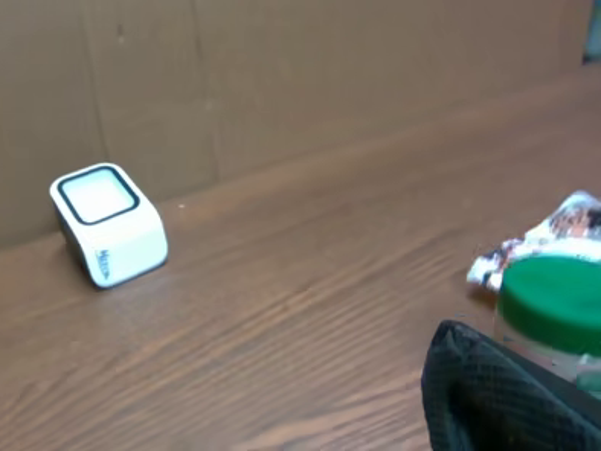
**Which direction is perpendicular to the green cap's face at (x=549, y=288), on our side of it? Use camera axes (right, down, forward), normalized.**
[-0.03, -0.85, -0.52]

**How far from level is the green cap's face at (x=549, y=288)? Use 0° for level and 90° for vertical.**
1°

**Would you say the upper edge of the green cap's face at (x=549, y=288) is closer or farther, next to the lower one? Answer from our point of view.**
Farther

